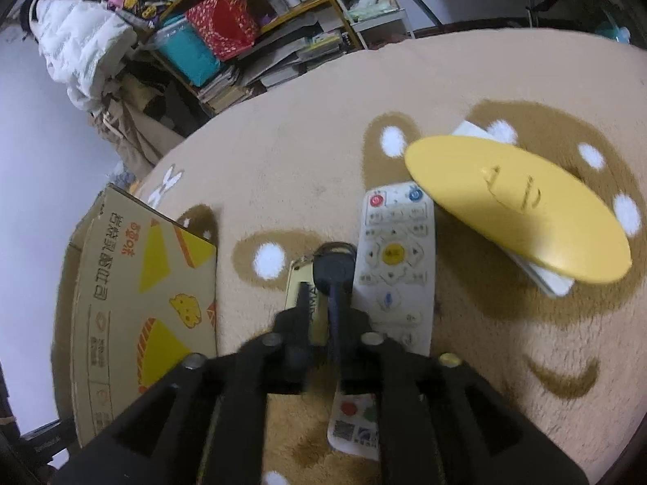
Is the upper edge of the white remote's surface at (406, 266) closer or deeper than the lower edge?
Deeper.
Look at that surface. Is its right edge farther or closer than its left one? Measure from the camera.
Closer.
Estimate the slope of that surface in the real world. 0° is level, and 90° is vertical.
2 degrees.
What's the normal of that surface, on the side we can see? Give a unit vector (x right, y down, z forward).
[-0.44, -0.40, -0.80]
